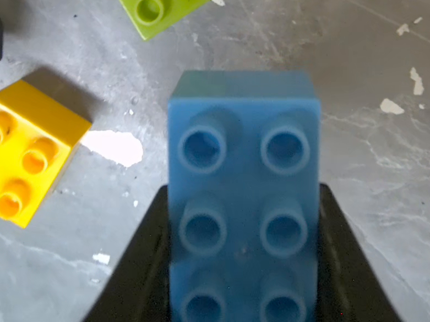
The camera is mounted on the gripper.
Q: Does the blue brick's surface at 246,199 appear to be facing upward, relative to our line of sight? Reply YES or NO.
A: NO
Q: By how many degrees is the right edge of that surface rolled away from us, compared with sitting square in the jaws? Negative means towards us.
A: -1
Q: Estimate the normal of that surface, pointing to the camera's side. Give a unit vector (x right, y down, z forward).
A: x=-0.07, y=0.32, z=-0.94
